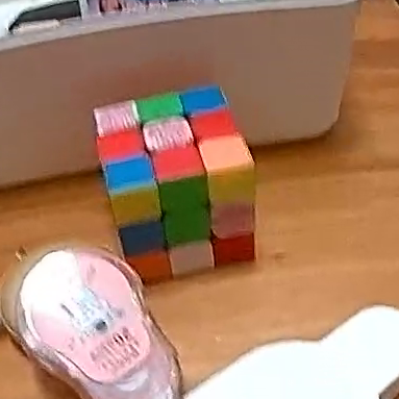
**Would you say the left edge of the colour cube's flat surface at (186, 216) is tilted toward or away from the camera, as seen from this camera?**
toward

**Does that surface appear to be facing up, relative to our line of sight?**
no

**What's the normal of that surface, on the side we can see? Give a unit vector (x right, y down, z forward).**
x=0.20, y=0.65, z=-0.73

